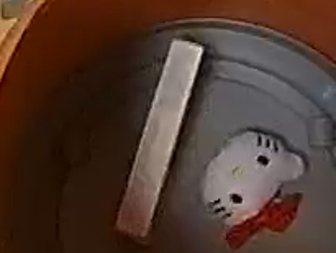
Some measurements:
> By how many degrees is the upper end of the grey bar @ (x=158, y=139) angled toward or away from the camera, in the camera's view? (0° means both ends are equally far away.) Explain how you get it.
Ends: upper (x=188, y=39); lower (x=130, y=239)
Axis, lower to upper (right, down, forward): [0.28, -0.96, 0.08]
Result: 4° away
